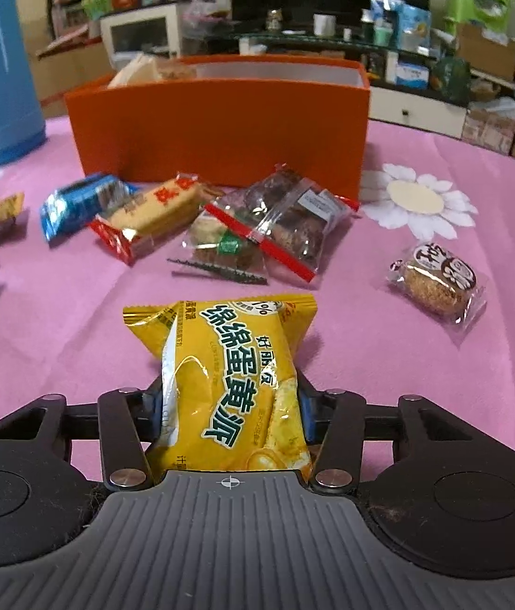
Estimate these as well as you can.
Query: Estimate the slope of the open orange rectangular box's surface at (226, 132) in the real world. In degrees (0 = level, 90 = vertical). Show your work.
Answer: Normal (right, down, forward): (-0.22, 0.74, -0.64)
Up: (0.00, -0.67, -0.74)
Result: 89 degrees
